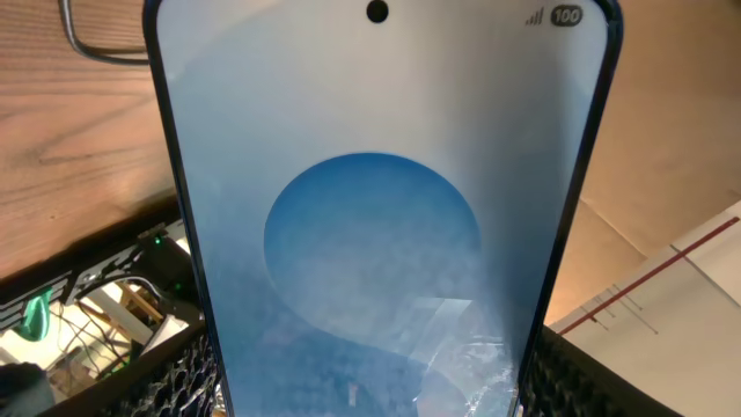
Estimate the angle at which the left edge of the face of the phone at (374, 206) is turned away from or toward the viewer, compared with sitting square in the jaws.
1° away from the viewer.
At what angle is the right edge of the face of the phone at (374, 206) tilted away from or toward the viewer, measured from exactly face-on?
1° toward the viewer.
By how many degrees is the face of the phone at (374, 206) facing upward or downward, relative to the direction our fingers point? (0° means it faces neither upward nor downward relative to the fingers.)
2° upward.
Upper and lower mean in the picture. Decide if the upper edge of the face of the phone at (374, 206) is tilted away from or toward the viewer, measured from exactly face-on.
Toward the viewer.
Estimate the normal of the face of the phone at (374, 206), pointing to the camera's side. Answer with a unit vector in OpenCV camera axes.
(-0.03, 0.41, -0.91)
